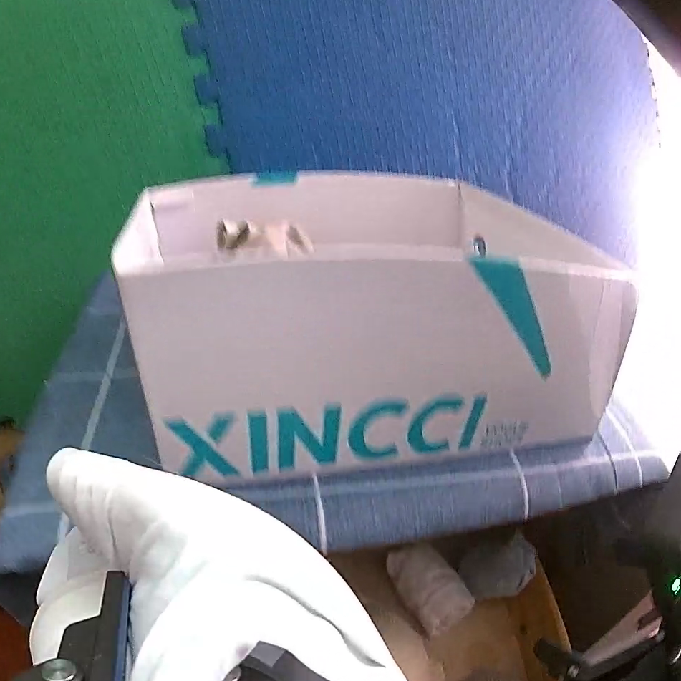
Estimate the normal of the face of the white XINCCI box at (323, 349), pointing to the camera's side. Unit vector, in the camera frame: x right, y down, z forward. x=0.27, y=0.50, z=-0.83
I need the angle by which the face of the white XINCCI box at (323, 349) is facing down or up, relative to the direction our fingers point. down by 31°
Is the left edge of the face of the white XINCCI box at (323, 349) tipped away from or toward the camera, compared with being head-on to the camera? toward
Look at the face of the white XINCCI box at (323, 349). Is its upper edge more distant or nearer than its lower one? nearer
